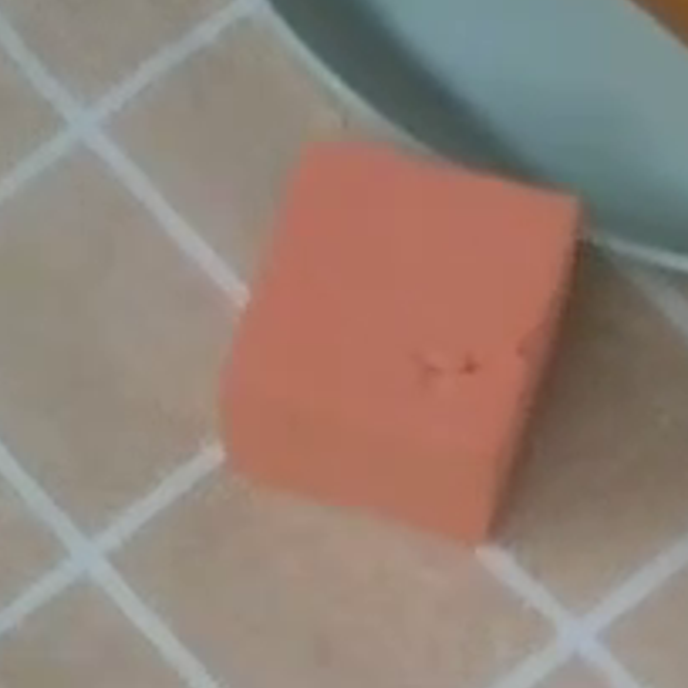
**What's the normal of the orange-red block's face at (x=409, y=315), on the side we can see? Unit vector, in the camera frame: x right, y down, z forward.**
(-0.02, -0.36, -0.93)

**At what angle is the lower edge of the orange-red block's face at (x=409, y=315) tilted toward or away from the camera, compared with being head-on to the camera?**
22° toward the camera

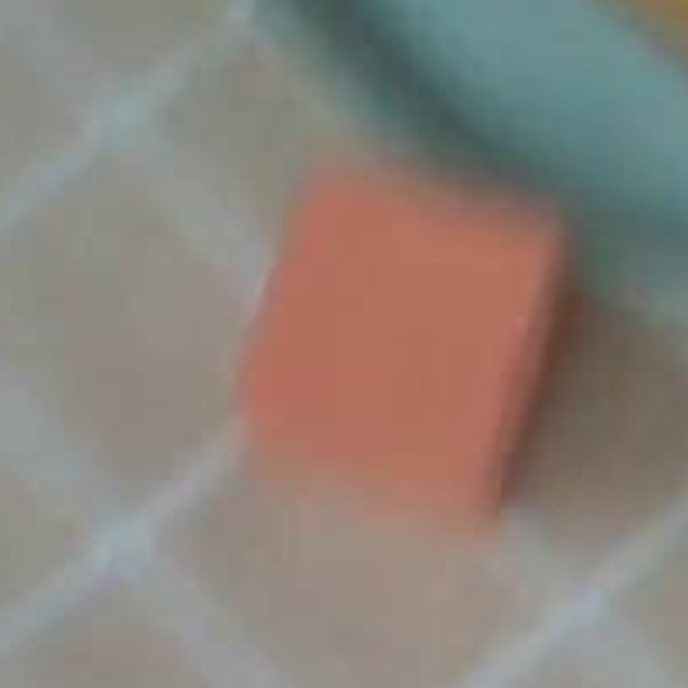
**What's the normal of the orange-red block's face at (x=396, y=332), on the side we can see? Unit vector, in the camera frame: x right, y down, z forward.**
(-0.10, -0.24, -0.97)

